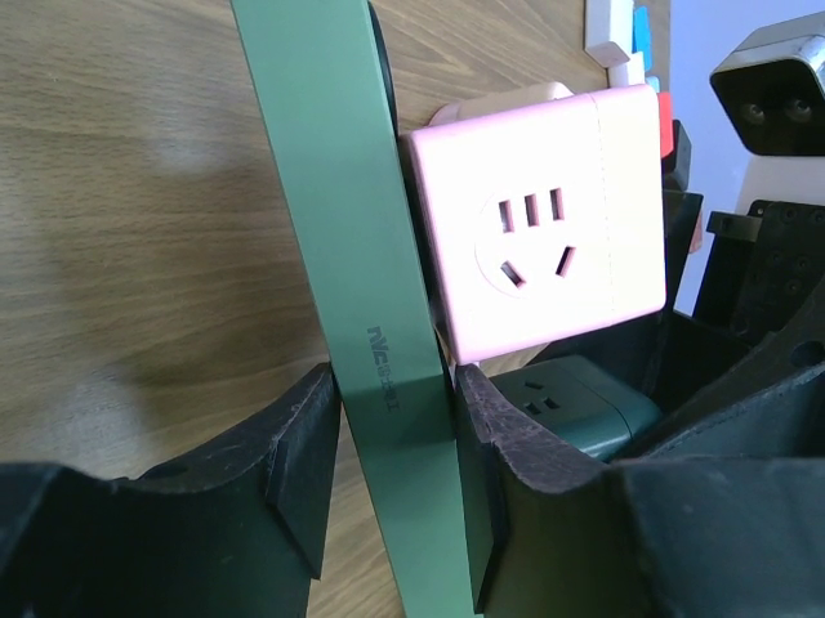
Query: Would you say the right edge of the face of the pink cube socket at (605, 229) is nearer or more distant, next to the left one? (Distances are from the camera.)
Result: more distant
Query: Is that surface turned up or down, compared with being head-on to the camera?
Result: down
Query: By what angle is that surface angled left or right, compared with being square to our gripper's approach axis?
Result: right by 10 degrees
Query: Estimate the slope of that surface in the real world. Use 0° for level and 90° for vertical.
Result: 43 degrees
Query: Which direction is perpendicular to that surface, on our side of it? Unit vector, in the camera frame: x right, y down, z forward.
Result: [0.14, 0.29, -0.95]
